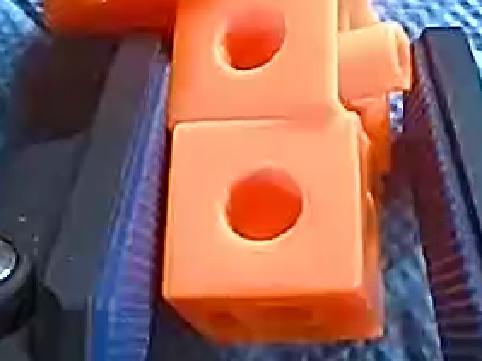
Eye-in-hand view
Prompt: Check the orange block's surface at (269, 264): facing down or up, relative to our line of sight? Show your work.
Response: Normal (right, down, forward): x=-0.10, y=-0.39, z=-0.92
Result: up

